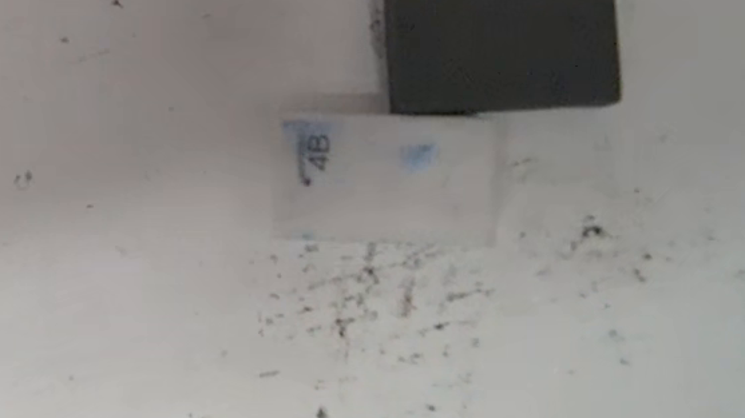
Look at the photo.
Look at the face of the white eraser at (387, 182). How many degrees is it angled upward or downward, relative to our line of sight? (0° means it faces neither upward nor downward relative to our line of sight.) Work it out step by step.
Normal (right, down, forward): x=0.20, y=-0.03, z=-0.98
Result: 3° up.
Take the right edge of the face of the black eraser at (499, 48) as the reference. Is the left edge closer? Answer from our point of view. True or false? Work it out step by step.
Normal (right, down, forward): x=0.19, y=-0.04, z=-0.98
Result: True.
